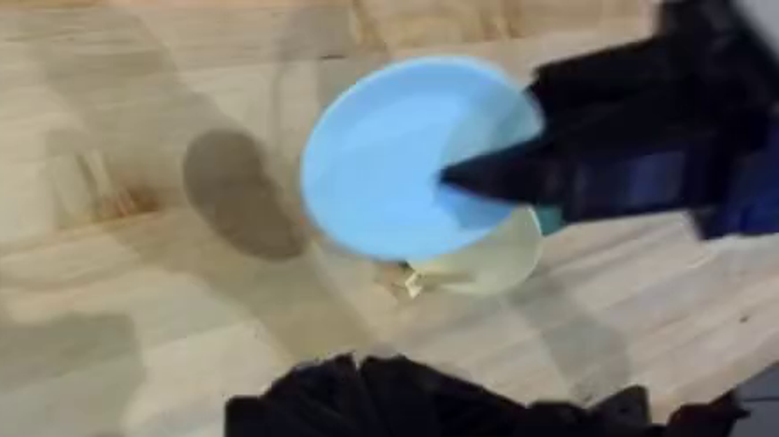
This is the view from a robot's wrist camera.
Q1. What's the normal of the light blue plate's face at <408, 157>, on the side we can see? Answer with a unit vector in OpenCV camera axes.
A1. [0.07, 0.57, -0.82]

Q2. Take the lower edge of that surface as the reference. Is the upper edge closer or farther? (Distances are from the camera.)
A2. Closer.

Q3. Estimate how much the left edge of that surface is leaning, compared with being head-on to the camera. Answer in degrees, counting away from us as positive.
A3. -6

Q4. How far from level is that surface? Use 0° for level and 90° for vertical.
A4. 54 deg.

